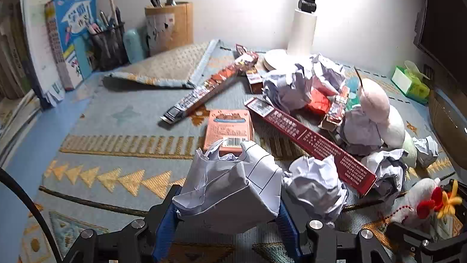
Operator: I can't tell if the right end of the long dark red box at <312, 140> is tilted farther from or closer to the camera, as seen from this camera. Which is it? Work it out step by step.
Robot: Ends: right <372, 185>; left <247, 99>
Axis, left to right (right, down, forward): (0.56, 0.47, -0.68)
Result: closer
